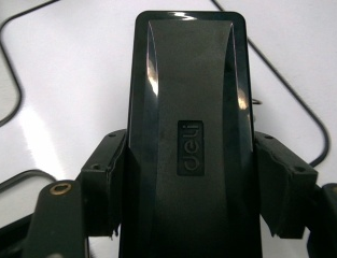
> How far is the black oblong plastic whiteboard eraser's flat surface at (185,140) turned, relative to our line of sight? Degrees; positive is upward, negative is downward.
12
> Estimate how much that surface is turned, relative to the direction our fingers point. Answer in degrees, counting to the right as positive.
-4
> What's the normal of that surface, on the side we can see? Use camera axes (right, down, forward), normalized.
(-0.03, -0.26, -0.96)
